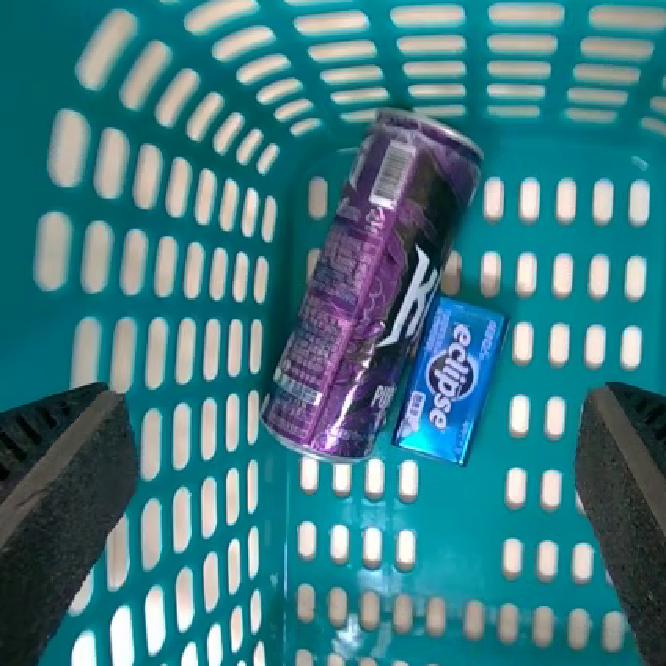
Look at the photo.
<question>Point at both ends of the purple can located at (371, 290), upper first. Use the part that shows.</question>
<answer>(435, 121) and (309, 454)</answer>
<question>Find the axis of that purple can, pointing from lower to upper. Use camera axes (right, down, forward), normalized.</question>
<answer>[0.35, -0.93, -0.11]</answer>
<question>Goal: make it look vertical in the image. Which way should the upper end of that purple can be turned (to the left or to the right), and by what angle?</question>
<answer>Turn it 21° left.</answer>
